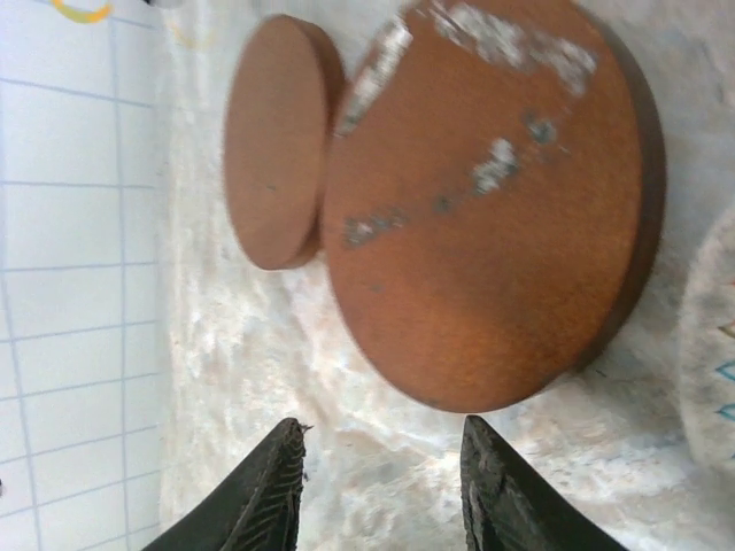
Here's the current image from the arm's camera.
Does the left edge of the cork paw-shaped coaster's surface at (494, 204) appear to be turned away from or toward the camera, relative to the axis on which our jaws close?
away from the camera
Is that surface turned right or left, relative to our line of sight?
left
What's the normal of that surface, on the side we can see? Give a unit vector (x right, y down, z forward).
x=-0.81, y=0.06, z=-0.59
